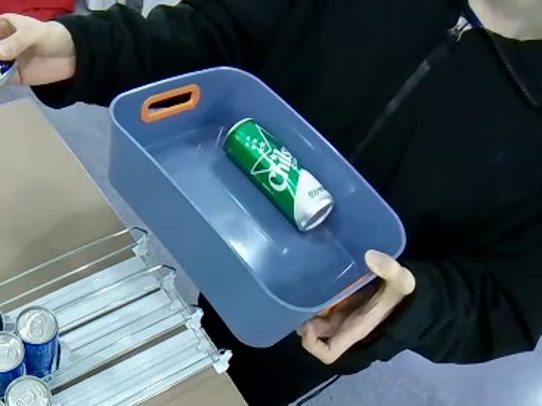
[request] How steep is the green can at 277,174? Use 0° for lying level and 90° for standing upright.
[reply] 0 degrees.
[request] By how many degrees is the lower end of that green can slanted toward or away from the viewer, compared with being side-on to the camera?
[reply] 22 degrees toward the viewer.
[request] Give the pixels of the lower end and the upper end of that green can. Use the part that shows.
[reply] 321,221 and 231,128
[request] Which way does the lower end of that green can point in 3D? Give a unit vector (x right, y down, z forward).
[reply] x=0.63, y=0.69, z=-0.34
